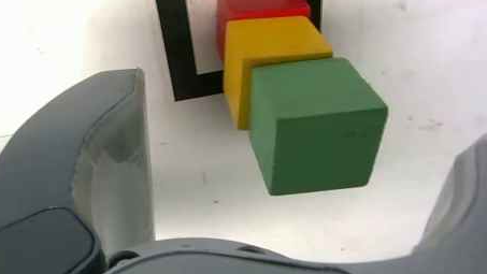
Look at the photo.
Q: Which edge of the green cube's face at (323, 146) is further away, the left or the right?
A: the right edge
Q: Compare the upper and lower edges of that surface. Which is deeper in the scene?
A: the lower edge
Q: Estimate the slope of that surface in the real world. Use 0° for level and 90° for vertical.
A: 1°
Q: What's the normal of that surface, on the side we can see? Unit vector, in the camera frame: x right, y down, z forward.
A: x=0.20, y=0.61, z=-0.77
